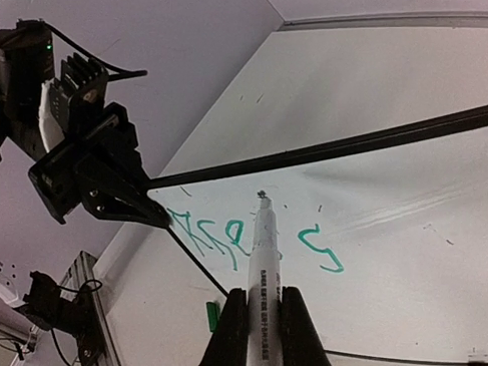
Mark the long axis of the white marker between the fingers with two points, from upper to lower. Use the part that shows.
(265, 192) and (263, 365)

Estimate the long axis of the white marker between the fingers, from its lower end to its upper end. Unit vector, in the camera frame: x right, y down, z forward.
[0.06, -0.39, 0.92]

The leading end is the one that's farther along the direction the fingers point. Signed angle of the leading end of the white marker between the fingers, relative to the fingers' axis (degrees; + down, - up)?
13

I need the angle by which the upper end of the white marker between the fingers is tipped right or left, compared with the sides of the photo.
1° right

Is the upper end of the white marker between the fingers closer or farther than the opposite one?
Farther

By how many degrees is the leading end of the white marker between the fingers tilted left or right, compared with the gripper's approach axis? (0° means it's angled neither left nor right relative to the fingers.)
0°

